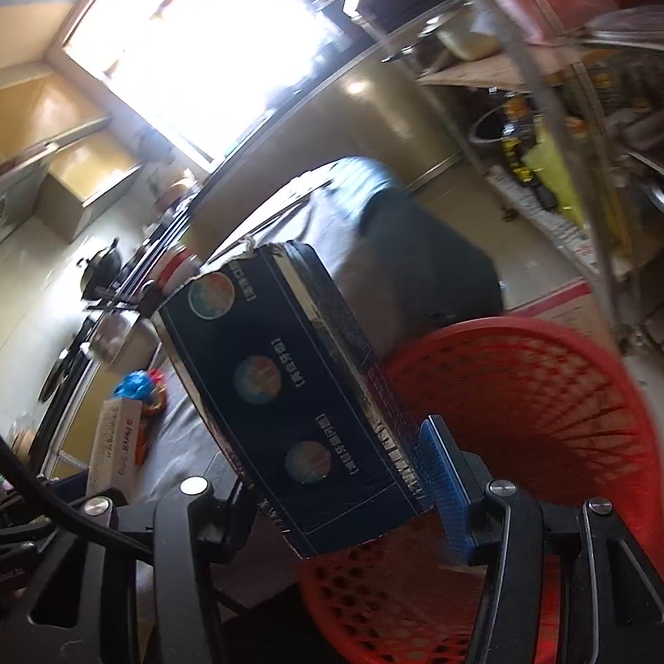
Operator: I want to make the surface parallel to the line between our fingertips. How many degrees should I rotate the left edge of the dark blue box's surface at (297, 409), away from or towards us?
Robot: turn it 1° away from us
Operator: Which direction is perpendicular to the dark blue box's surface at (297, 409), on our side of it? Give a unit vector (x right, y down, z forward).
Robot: [-0.01, 0.04, -1.00]
